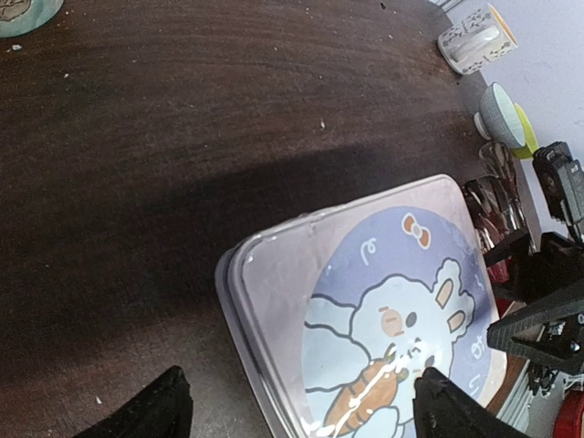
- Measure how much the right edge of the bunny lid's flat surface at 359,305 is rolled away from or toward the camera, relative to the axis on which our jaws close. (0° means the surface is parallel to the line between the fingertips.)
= Away by 26 degrees
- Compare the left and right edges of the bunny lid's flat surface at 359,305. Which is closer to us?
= Left
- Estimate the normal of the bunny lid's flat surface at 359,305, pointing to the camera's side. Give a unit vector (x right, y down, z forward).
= x=0.40, y=-0.25, z=-0.88
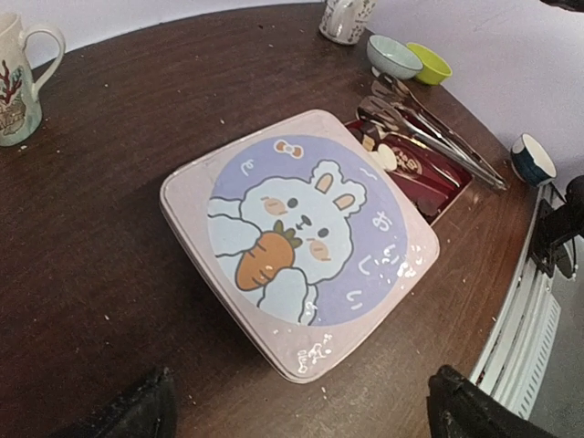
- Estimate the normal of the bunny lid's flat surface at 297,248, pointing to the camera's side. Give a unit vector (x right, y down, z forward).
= x=0.24, y=-0.39, z=-0.89
